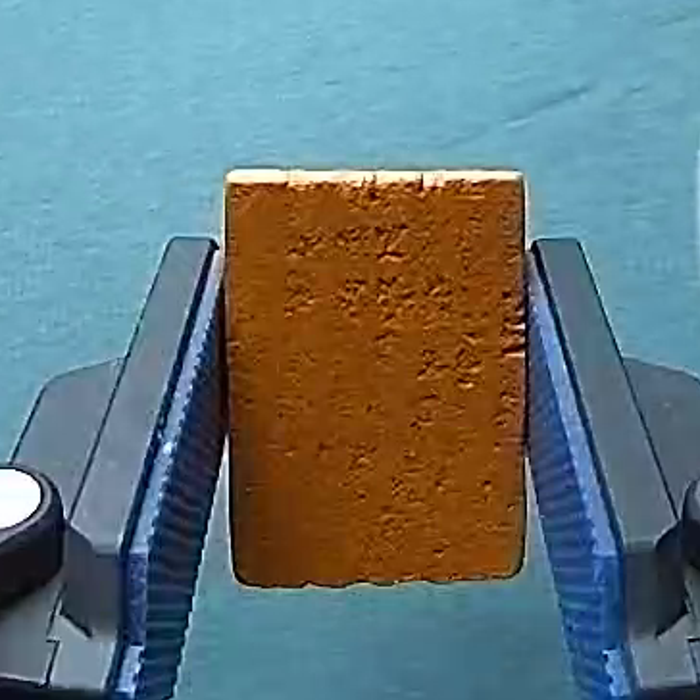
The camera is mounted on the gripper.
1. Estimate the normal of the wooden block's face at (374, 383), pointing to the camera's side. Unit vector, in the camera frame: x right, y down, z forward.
(0.00, 0.19, -0.98)
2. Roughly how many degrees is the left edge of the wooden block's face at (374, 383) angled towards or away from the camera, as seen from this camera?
1 deg towards the camera
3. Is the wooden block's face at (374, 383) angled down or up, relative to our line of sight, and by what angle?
13 deg down
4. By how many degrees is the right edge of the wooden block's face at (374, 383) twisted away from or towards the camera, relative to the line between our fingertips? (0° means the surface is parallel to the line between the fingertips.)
1 deg away from the camera
